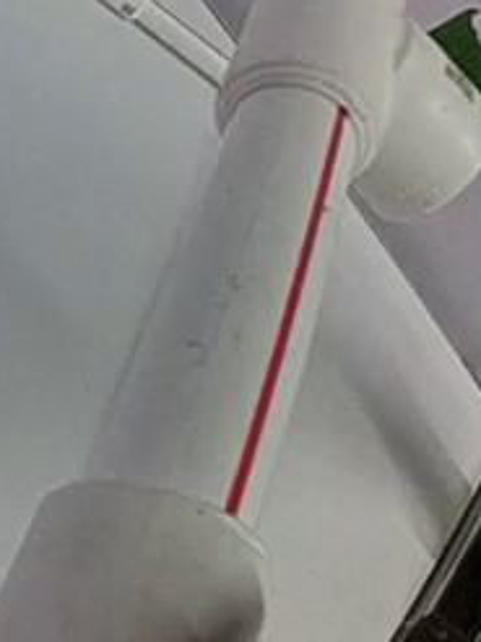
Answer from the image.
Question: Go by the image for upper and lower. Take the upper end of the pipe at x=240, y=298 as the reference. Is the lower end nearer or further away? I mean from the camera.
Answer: nearer

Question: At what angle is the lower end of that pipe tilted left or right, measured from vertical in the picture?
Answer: 19° left

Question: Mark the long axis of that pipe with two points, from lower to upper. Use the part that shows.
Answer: x=167, y=504 and x=307, y=91

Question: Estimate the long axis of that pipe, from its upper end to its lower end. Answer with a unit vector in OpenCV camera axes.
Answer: x=-0.26, y=0.78, z=-0.56

